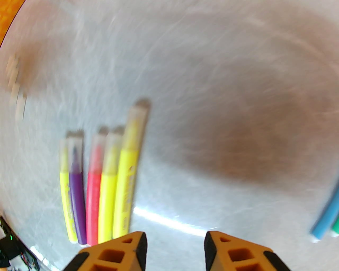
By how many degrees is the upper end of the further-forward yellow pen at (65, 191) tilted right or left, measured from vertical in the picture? 5° left
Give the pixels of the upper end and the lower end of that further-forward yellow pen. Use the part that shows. (63, 139) and (73, 243)
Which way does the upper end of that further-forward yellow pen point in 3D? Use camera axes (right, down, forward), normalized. (0.07, -1.00, -0.01)
